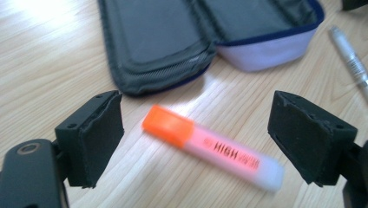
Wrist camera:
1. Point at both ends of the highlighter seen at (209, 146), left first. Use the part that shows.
(146, 116) and (282, 181)
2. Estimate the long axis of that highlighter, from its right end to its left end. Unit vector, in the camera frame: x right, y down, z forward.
(-0.90, -0.41, 0.14)
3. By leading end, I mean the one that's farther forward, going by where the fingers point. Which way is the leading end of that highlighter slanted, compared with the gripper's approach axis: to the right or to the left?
Left
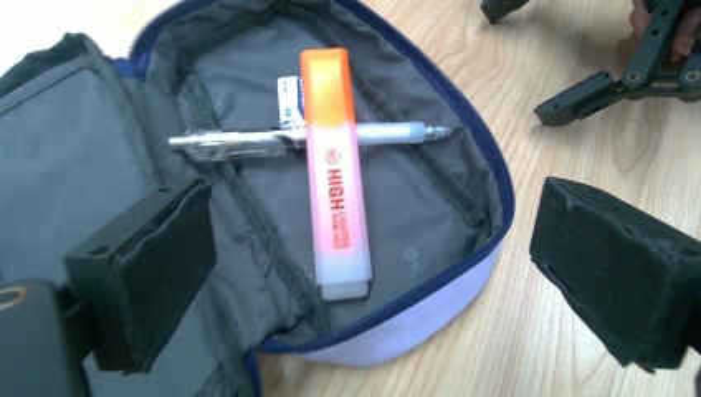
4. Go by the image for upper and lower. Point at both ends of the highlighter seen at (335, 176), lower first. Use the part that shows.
(346, 298) and (322, 49)
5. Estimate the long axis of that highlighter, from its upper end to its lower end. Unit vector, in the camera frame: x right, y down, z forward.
(0.10, 0.97, -0.20)
